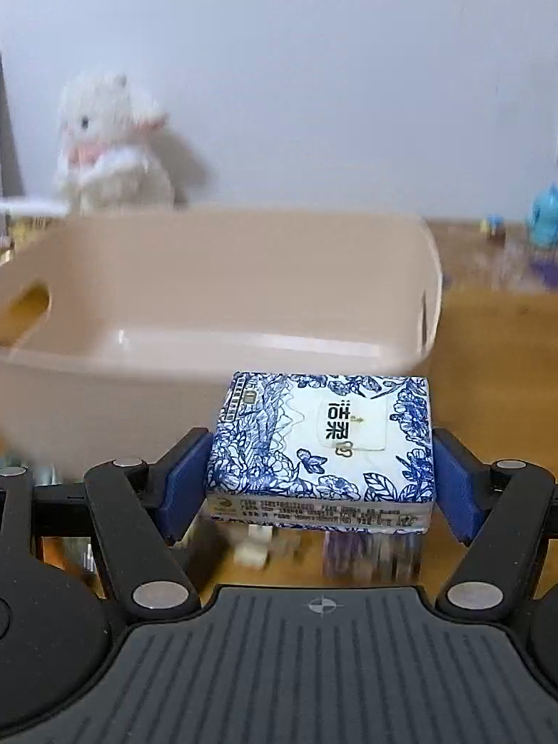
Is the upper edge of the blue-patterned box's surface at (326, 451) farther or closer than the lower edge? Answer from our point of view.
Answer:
farther
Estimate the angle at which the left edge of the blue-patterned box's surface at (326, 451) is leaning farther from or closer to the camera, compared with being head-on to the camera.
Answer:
farther by 2°
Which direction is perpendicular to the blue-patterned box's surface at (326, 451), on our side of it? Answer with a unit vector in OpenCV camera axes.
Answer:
(-0.09, -0.66, -0.75)
